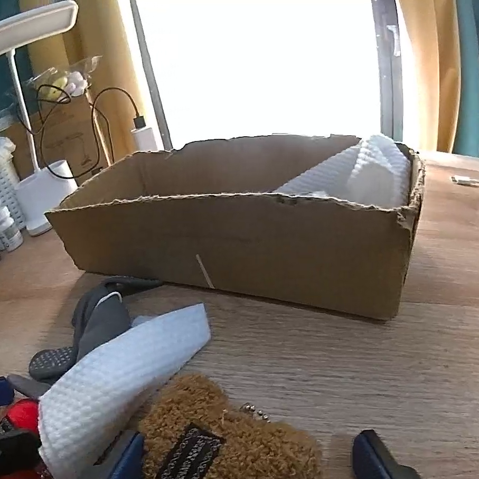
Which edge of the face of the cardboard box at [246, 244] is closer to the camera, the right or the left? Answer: the right edge
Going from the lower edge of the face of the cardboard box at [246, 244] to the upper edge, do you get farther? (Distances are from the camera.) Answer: no
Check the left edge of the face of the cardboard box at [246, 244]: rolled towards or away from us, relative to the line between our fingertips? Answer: away from us
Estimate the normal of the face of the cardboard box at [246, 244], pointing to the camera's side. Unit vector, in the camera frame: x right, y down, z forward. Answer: [-0.40, 0.62, -0.67]
